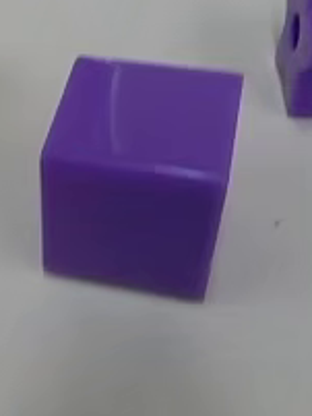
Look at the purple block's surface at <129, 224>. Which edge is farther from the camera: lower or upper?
lower
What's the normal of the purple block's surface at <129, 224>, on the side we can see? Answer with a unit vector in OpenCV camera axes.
(-0.12, 0.67, -0.73)
